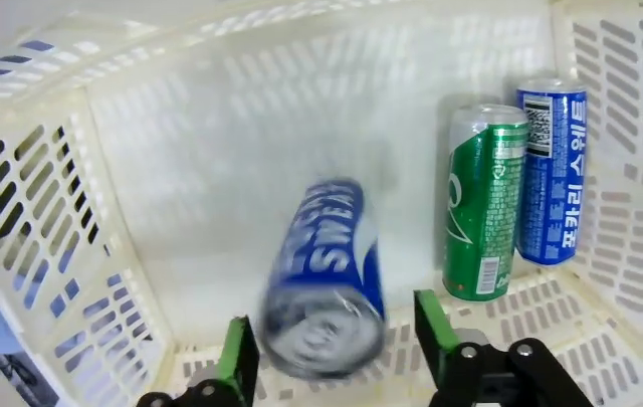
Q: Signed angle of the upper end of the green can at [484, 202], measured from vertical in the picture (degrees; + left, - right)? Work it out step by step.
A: Ends: upper [487, 104]; lower [474, 300]
Result: -4
